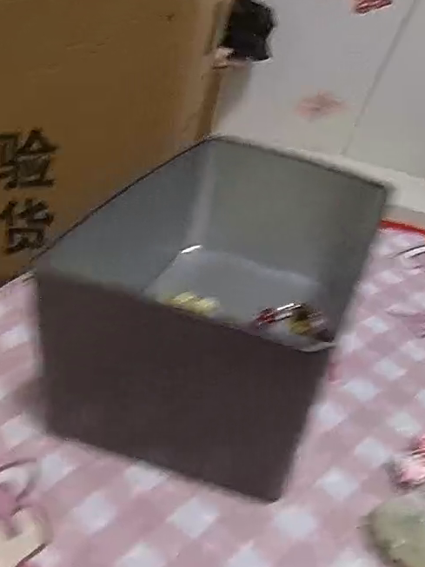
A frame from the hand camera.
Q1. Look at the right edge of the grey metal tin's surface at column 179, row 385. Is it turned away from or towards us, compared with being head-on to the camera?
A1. towards

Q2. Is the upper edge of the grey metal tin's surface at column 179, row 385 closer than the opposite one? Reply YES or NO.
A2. YES

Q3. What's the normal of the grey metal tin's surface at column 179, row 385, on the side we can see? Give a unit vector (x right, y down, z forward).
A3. [-0.35, 0.45, -0.82]

